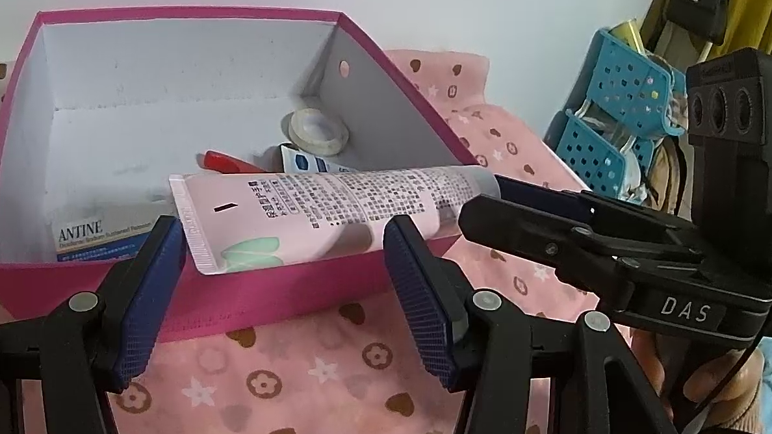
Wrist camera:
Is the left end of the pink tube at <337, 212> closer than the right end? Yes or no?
yes

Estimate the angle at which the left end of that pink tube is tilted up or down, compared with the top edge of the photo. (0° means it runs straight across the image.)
9 degrees down

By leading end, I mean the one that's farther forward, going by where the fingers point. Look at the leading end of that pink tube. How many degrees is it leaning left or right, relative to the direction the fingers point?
68 degrees right

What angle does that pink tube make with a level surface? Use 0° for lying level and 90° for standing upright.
2 degrees

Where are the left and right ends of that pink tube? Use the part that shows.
<174, 231> and <498, 181>

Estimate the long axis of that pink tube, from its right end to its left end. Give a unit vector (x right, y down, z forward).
x=-0.80, y=0.15, z=-0.58

